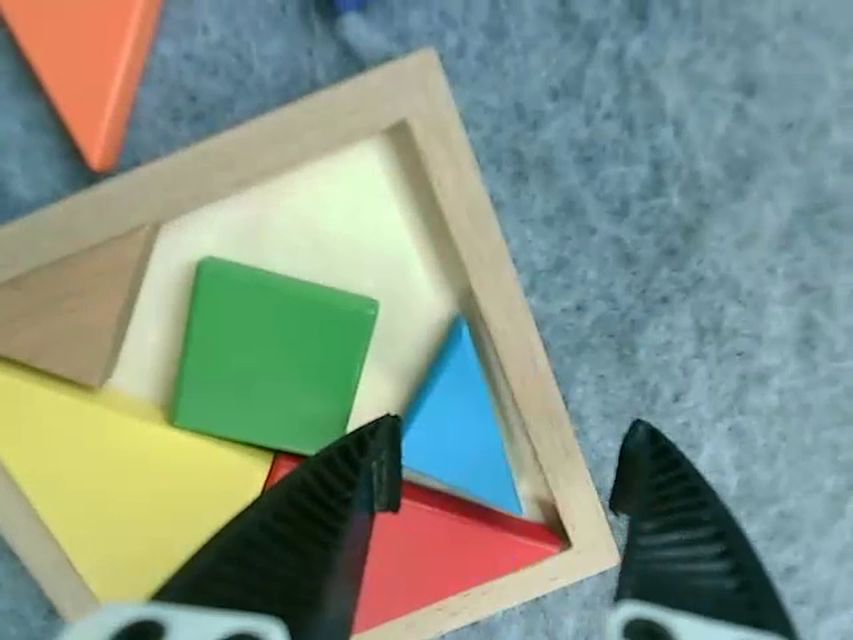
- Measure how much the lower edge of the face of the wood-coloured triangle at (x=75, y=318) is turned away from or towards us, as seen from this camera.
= Away by 17 deg.
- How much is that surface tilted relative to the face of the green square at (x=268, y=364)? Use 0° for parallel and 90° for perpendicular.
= 2 deg.
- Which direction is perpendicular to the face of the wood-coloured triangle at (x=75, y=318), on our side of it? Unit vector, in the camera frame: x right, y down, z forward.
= [0.05, 0.26, -0.96]
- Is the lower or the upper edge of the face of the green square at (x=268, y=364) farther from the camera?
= Lower.
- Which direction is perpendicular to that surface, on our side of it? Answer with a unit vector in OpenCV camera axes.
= [0.06, 0.29, -0.95]
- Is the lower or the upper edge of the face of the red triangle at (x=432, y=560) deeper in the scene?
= Lower.
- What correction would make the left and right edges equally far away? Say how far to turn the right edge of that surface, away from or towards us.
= Turn it towards us by 7 deg.
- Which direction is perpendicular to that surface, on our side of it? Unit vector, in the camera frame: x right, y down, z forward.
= [0.09, 0.29, -0.95]
